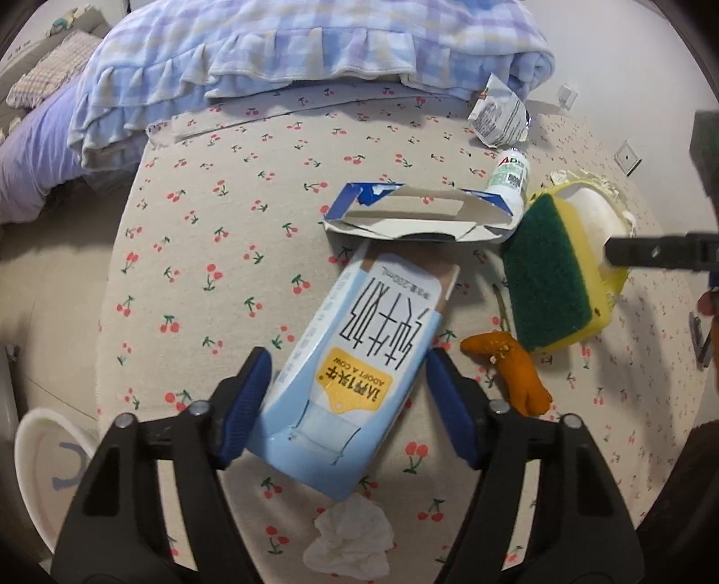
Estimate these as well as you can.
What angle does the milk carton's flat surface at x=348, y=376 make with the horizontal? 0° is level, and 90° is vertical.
2 deg

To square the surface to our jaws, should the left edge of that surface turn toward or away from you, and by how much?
turn it away from me by 4 deg

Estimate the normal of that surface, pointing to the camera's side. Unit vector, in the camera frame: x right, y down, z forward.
x=0.12, y=-0.40, z=-0.91

